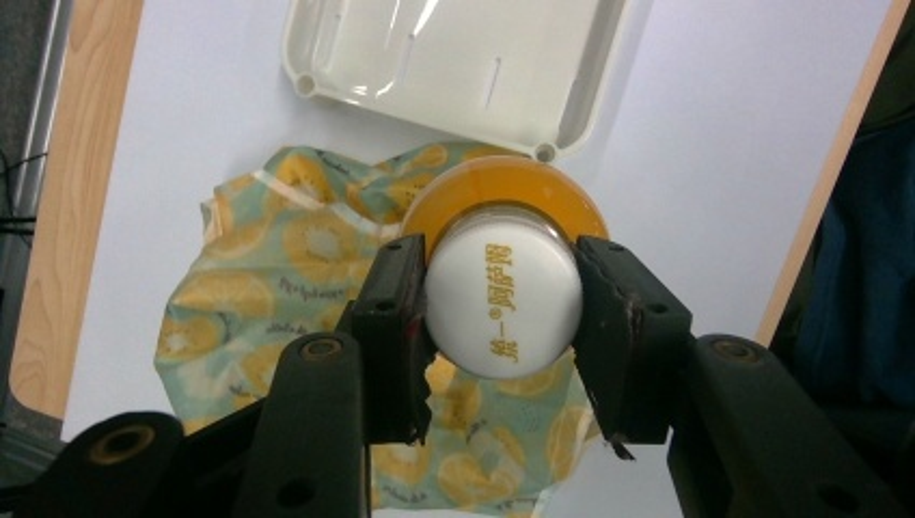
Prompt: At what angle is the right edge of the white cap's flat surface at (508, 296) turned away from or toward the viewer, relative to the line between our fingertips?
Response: 4 degrees toward

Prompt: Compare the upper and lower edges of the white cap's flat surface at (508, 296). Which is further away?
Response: Lower

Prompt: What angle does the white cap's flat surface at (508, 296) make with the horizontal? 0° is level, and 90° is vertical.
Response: 6 degrees

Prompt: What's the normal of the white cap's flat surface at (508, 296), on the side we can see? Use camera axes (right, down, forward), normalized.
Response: [-0.07, 0.20, -0.98]

